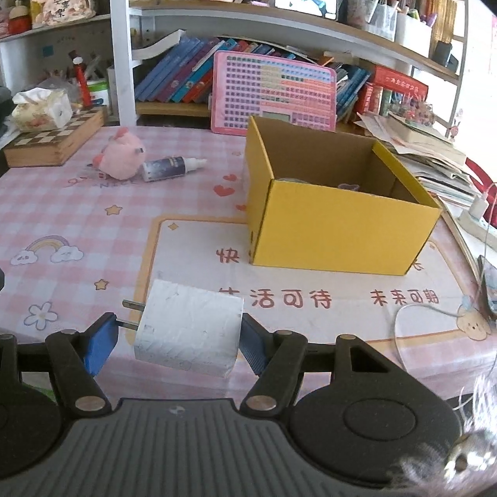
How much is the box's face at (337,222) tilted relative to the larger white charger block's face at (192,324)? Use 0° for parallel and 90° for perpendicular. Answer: 81 degrees
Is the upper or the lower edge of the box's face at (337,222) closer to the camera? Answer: The upper edge
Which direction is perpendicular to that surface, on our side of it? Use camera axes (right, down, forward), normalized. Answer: x=0.06, y=0.69, z=-0.73
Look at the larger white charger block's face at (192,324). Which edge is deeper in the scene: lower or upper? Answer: The upper edge
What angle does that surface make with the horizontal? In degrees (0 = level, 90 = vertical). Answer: 11 degrees
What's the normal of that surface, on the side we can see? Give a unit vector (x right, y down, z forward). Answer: x=0.25, y=-0.60, z=-0.76
